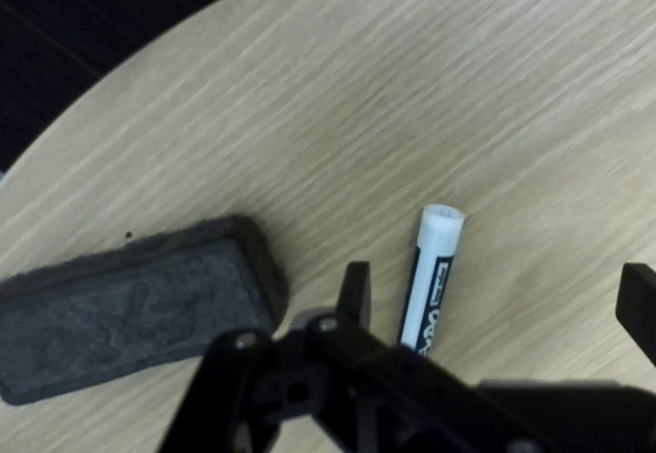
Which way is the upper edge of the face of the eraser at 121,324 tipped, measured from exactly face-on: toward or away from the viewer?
Toward the viewer.

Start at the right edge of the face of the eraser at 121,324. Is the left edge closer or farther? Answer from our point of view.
Farther.

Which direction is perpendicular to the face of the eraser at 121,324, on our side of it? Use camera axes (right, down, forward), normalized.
(-0.12, 0.31, -0.94)

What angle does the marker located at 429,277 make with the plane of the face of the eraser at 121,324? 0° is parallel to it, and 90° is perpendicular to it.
1°.

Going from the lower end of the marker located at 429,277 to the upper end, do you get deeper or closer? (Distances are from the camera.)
Closer.

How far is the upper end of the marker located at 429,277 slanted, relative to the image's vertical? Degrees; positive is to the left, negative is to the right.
-11

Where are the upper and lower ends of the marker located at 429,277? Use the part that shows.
443,205 and 414,352

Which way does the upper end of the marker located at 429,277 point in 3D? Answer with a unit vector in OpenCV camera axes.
(0.12, -0.94, -0.31)

